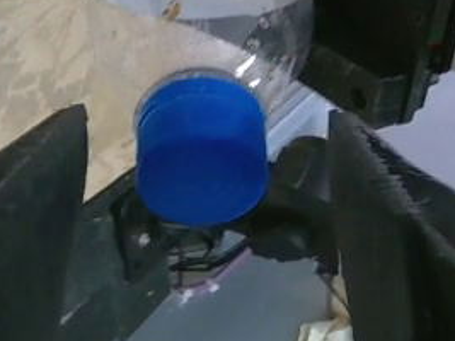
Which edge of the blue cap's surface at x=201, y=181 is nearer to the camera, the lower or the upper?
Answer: the upper edge
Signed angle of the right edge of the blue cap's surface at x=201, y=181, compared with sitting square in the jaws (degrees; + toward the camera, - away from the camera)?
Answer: -3
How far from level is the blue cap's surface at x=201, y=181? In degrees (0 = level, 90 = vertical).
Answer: 57°
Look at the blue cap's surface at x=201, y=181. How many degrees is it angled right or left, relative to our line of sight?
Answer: right by 2°
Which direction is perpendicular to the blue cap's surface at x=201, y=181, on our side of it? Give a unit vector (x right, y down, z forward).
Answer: x=0.06, y=0.64, z=-0.77
